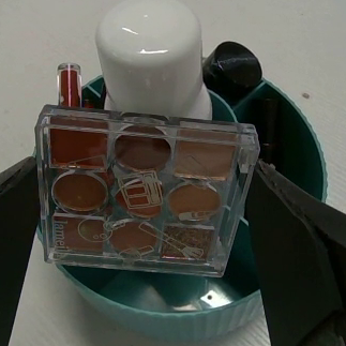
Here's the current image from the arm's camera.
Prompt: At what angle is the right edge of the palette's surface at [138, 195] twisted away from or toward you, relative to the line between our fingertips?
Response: 0°.

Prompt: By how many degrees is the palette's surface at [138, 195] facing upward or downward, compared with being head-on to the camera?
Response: Downward by 36°.

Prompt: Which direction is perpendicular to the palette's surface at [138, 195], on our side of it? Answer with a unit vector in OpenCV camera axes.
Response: x=0.02, y=0.54, z=-0.84

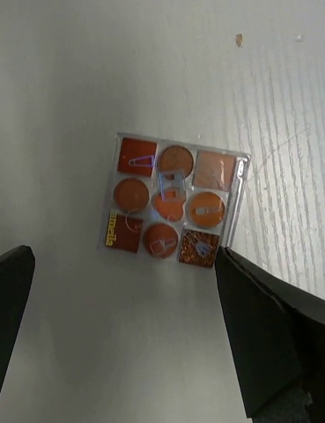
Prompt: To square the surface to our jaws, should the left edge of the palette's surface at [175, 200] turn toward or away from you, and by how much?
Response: Turn it toward me by 9°.

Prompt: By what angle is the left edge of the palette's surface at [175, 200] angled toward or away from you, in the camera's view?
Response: Away from me by 3°.

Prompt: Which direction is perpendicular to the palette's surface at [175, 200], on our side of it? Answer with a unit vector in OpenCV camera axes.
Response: x=-0.10, y=0.11, z=-0.99

